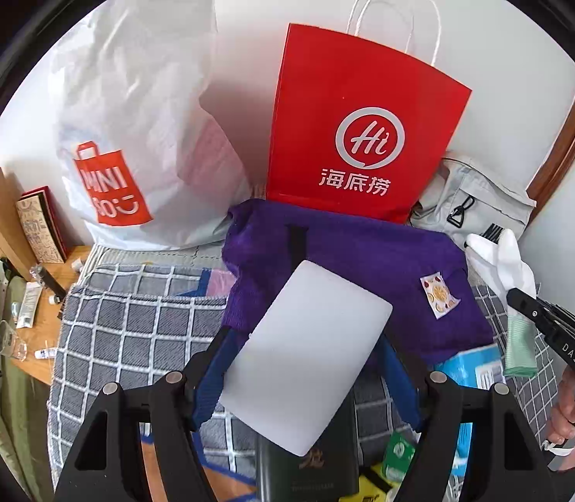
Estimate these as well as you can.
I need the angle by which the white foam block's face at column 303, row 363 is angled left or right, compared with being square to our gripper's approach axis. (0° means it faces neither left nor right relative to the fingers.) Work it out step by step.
Normal (right, down, forward): x=-0.06, y=-0.47, z=-0.88
Fingers: x=0.06, y=-0.19, z=0.98
Result: 0 degrees
